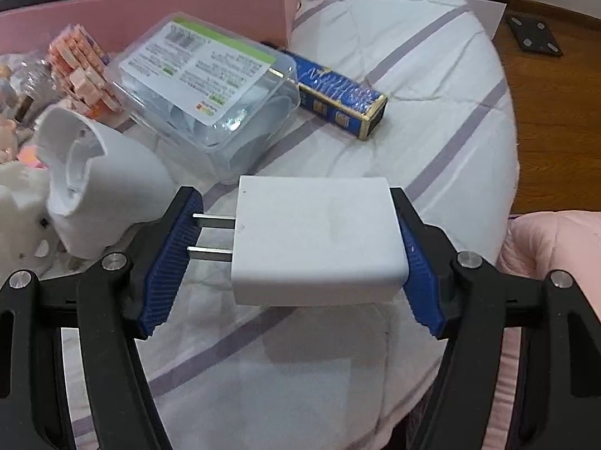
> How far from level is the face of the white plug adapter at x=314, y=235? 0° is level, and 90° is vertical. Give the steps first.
Normal (right, down, forward): [0.02, -0.41, -0.91]
Up: [-0.01, -0.33, -0.94]
Result: 5°
